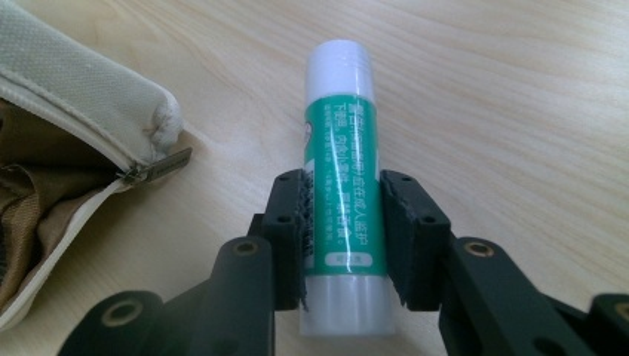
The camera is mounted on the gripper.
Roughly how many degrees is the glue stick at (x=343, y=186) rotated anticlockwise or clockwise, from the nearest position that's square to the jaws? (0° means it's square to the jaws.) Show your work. Ends: upper (x=337, y=40); lower (x=349, y=335)
Axis, lower to upper (right, down, forward): x=0.00, y=-0.91, z=0.41
Fingers: x=-0.01, y=-0.30, z=0.96
Result: 0 degrees
